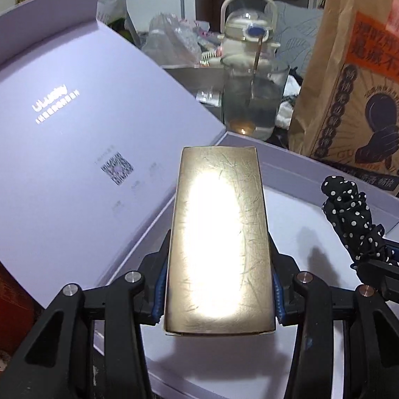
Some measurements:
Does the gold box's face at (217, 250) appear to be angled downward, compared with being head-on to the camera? No.
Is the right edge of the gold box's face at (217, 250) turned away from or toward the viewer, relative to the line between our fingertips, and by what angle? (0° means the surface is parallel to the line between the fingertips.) Away by 1 degree.
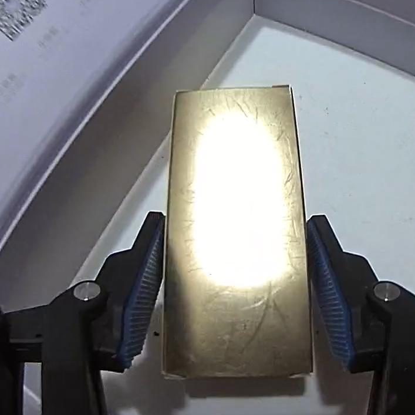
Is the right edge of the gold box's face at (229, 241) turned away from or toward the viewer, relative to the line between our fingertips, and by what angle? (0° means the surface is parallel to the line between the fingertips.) Toward by 5 degrees.
